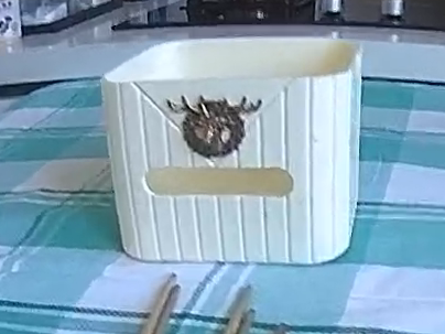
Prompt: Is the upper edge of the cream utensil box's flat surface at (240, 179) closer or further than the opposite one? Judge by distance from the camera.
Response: closer

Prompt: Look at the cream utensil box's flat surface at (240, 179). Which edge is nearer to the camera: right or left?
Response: right

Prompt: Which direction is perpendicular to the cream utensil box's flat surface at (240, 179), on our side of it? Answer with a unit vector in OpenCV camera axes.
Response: (-0.24, 0.38, -0.89)

